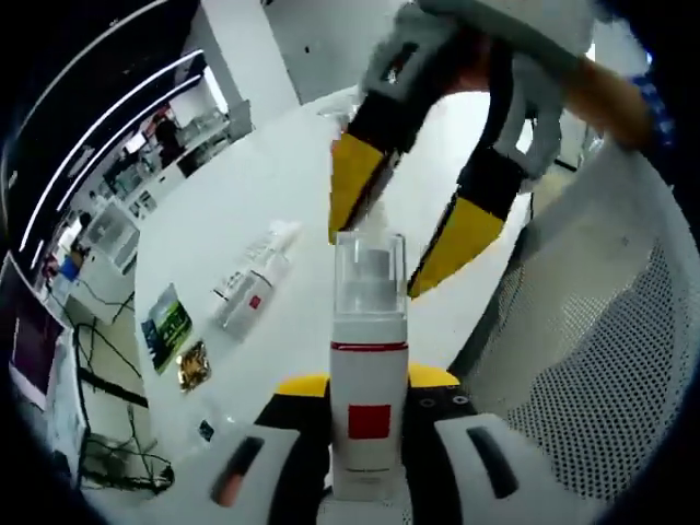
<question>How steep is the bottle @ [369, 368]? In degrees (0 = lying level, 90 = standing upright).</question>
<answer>28°</answer>
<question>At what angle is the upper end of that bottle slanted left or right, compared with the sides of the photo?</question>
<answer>2° right</answer>
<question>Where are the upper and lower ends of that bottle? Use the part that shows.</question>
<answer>[371, 232] and [361, 500]</answer>
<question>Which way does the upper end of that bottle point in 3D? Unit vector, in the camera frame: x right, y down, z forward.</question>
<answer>(0.02, -0.99, 0.16)</answer>
